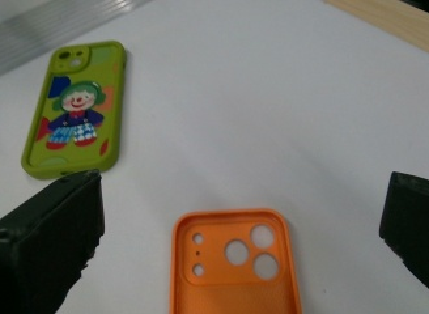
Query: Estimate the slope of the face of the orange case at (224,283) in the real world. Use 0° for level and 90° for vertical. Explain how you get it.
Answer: Normal (right, down, forward): (-0.09, -0.51, -0.86)
Up: (-0.08, -0.51, -0.86)
Result: 1 deg
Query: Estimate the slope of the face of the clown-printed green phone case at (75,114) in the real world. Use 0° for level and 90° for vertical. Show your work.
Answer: Normal (right, down, forward): (-0.08, -0.52, -0.85)
Up: (-0.08, -0.51, -0.86)
Result: 0 deg
